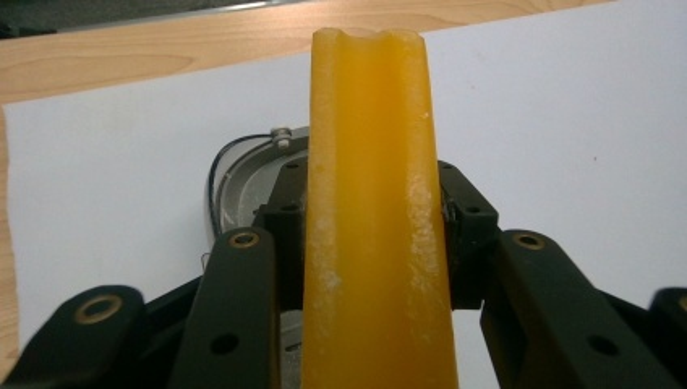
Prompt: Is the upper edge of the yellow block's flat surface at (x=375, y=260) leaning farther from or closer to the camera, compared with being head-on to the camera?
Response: farther

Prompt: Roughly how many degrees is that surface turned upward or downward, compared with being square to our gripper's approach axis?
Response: 36° up

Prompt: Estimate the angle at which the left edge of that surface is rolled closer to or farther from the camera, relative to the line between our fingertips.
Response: 3° closer

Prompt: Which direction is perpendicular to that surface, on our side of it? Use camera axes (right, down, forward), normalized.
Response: x=0.05, y=-0.32, z=-0.95

